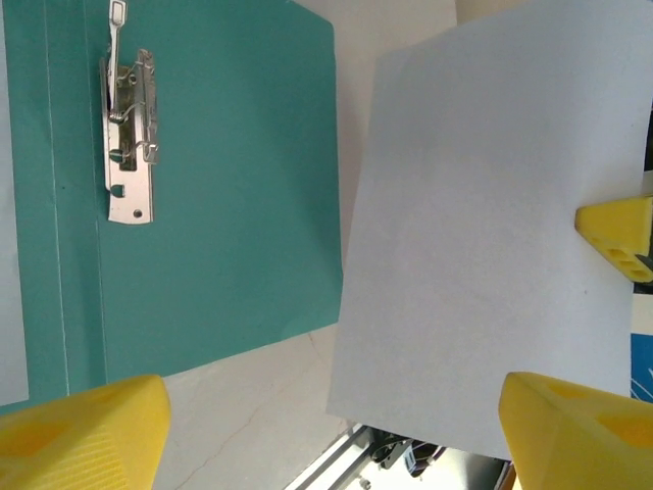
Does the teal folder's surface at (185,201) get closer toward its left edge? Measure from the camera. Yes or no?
Yes
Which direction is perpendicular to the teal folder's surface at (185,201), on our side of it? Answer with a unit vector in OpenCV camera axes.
(0.75, -0.01, -0.66)
